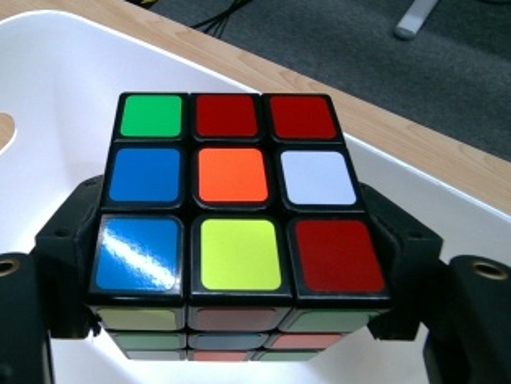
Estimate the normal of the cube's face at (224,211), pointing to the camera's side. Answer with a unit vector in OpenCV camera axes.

[0.14, -0.53, -0.84]

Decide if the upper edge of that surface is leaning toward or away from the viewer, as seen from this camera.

away from the viewer

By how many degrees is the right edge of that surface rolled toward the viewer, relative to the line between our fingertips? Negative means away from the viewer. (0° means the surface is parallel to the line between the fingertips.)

1

